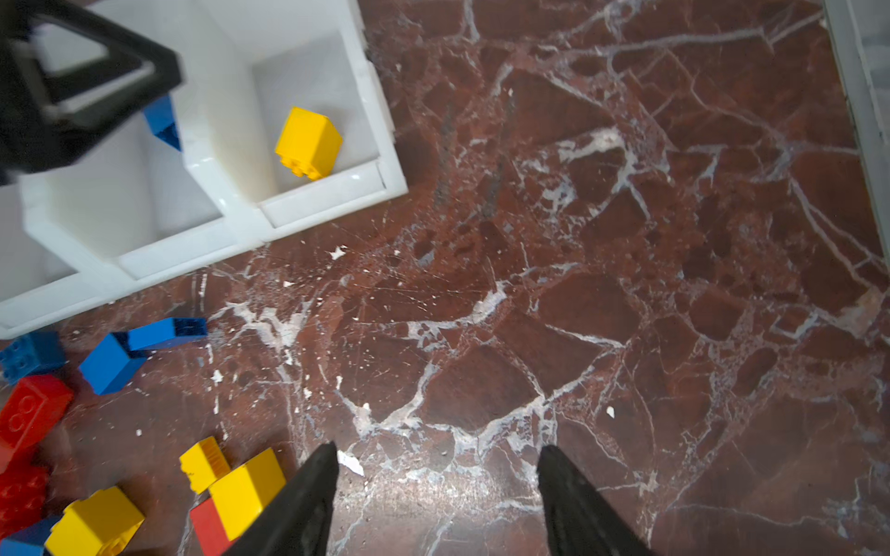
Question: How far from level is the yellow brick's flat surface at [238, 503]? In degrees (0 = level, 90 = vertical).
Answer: 1°

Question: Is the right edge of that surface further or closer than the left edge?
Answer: closer

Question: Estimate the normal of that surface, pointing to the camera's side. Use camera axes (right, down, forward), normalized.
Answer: [-0.09, -0.13, -0.99]

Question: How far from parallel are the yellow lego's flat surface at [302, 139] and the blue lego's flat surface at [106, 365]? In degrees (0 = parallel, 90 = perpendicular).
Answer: 1°

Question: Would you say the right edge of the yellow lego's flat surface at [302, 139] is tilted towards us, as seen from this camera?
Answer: yep

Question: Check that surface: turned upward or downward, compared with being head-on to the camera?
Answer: up

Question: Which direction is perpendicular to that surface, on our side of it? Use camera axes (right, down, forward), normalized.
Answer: [-0.09, -0.11, -0.99]

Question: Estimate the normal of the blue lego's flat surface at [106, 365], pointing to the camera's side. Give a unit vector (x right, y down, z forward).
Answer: [-0.08, -0.13, -0.99]

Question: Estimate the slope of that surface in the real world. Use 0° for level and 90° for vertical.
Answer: 0°

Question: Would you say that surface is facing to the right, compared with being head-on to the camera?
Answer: nope

